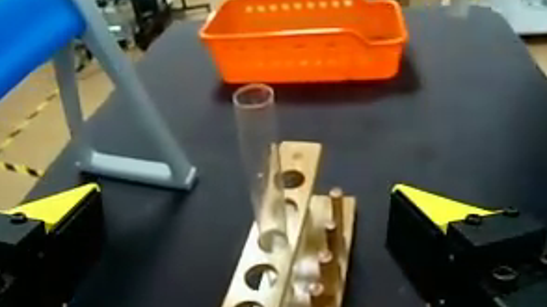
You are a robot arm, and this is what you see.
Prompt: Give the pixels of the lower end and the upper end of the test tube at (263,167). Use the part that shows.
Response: (277,250) and (248,84)

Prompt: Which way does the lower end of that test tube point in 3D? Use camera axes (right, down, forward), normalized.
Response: x=0.11, y=0.73, z=0.68

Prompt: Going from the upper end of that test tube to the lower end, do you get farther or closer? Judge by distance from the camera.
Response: farther

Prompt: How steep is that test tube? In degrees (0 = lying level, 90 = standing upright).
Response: 88 degrees

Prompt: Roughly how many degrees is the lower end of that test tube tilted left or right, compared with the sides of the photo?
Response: 10 degrees right

